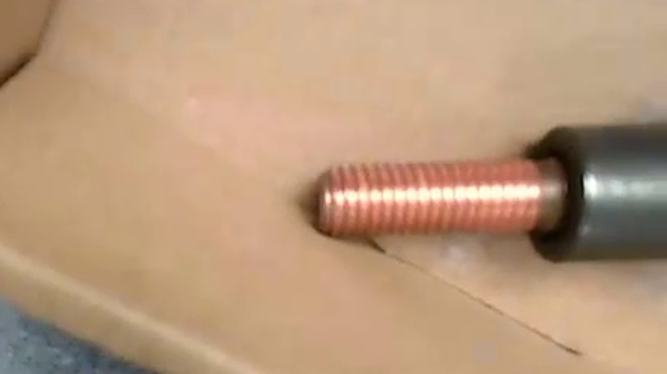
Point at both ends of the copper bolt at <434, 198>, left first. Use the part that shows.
<317, 199> and <565, 198>

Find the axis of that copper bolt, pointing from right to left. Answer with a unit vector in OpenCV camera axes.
x=-1.00, y=-0.01, z=-0.07

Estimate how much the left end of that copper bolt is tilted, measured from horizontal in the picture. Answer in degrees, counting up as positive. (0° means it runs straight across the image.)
0

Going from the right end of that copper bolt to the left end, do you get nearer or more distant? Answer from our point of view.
nearer

